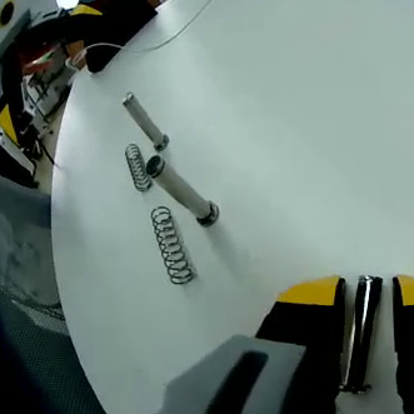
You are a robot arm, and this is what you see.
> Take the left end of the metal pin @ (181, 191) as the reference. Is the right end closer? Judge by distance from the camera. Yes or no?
no
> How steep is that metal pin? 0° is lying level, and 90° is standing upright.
88 degrees
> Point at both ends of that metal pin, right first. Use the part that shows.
(215, 220) and (149, 159)
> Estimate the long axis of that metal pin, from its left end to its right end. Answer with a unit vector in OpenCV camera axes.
x=0.50, y=0.41, z=0.77
